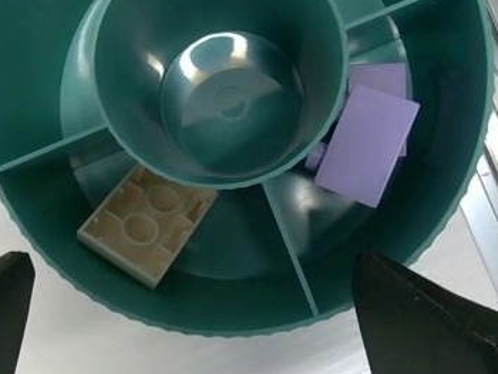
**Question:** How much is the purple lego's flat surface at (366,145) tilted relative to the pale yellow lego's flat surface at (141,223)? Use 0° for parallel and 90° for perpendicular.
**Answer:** 43 degrees

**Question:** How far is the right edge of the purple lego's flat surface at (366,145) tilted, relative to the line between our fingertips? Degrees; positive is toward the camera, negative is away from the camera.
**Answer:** 8

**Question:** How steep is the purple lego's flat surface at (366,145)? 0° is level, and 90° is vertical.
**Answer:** 3 degrees

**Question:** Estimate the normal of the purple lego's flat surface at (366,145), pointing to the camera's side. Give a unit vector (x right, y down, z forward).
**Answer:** (-0.05, -0.01, -1.00)

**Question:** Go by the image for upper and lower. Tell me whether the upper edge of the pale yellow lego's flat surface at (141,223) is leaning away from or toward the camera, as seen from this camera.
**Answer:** away

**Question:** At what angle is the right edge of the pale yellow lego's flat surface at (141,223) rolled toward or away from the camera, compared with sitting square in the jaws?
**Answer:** away by 18 degrees

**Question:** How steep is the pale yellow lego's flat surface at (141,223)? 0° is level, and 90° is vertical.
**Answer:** 43 degrees

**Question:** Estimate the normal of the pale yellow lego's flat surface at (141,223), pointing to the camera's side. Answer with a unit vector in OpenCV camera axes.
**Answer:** (0.37, -0.55, -0.75)

